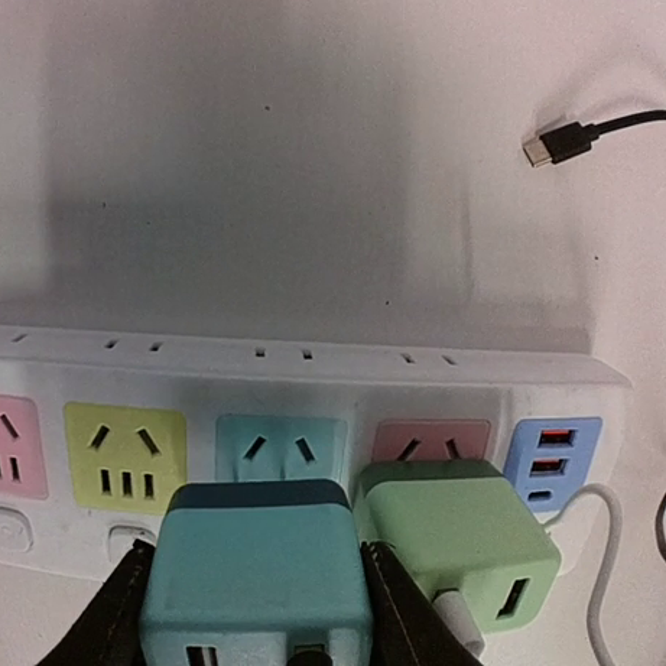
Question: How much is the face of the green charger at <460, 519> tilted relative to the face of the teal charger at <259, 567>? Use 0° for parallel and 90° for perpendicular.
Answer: 5°.

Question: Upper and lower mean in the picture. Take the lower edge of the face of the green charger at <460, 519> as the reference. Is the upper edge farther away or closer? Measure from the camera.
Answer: Farther away.

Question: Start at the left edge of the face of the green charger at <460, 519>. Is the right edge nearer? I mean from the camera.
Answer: No.

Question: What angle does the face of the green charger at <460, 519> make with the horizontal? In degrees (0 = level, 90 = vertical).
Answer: 88°.

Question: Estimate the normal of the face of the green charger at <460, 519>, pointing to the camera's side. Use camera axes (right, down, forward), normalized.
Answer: (0.07, -0.96, -0.28)

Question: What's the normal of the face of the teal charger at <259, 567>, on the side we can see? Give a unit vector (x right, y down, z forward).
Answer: (0.04, -0.94, -0.35)

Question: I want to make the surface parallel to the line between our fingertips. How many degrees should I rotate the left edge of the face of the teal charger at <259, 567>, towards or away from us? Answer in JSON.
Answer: {"turn": "none", "degrees": 0}

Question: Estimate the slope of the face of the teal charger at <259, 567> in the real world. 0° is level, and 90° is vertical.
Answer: 85°.

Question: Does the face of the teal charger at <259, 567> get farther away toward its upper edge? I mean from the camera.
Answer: Yes.

